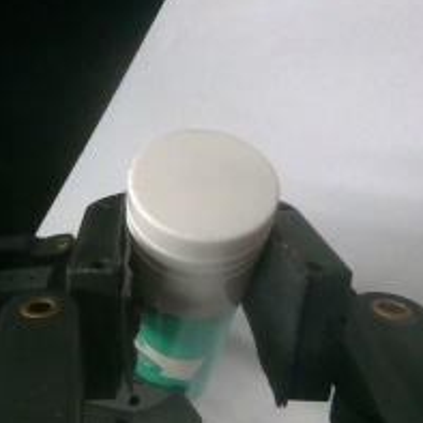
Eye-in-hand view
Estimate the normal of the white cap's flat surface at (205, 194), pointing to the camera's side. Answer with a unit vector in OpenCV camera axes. [0.14, -0.61, -0.78]
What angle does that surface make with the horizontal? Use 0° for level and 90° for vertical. 47 deg
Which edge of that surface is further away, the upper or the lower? the upper edge
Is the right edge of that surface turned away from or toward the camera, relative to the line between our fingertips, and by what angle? away from the camera by 1 deg
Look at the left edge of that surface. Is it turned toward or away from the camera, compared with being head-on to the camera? toward the camera
